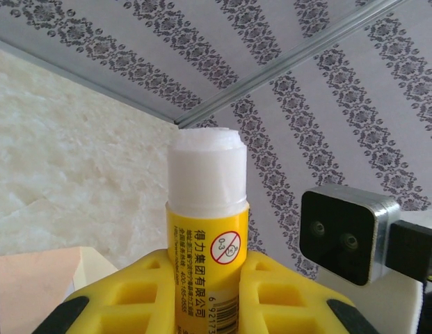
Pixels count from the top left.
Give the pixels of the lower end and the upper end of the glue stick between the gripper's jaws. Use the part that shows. (206, 333) and (206, 128)
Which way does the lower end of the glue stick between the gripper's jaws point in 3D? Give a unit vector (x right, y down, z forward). x=-0.01, y=0.99, z=0.14
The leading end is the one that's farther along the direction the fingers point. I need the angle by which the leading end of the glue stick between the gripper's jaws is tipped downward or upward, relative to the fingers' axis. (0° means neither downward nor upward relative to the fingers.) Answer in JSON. {"direction": "up", "degrees": 73}
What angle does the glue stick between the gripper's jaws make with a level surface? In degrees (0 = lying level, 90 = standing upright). 28°.
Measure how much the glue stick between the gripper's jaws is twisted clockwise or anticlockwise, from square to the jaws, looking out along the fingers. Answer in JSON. {"direction": "none", "degrees": 0}
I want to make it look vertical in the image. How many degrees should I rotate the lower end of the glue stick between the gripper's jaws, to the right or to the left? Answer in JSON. {"turn": "none", "degrees": 0}
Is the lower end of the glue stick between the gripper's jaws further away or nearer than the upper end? Further away.
